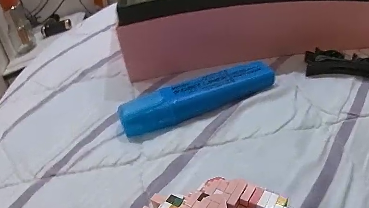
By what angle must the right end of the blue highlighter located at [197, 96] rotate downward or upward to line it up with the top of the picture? turn it down by 20 deg
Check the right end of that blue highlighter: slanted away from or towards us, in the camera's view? away
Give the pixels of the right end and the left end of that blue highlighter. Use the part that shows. [273, 70] and [121, 125]
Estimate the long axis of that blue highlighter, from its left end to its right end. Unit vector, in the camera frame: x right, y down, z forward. x=0.91, y=-0.33, z=0.26
